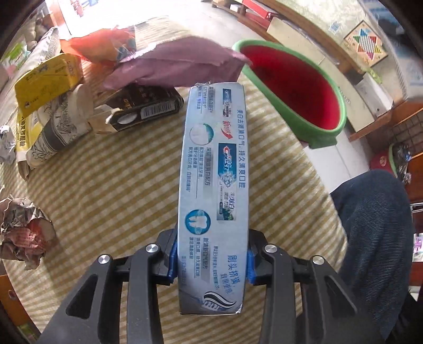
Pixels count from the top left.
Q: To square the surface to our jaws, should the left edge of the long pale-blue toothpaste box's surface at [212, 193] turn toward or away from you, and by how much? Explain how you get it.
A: Normal (right, down, forward): x=0.02, y=-0.23, z=-0.97
Line between the fingertips: x=1.00, y=0.01, z=0.01
Result: Turn it 1° away from me.
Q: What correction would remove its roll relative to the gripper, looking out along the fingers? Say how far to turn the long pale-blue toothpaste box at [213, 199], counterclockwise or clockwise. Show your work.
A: Ends: upper [215, 81]; lower [210, 316]
Axis, lower to upper (right, down, forward): x=0.02, y=-0.97, z=0.23
Fingers: x=-0.01, y=-0.23, z=0.97
Result: Turn it 1° CCW.
